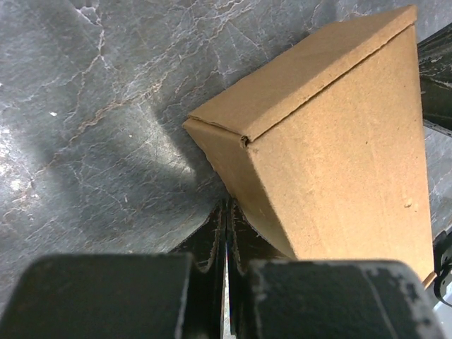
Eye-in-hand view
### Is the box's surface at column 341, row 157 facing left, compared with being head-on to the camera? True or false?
False.

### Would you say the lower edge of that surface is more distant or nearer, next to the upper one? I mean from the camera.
More distant.

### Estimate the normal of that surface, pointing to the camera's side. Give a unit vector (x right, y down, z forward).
(0.47, 0.27, -0.84)

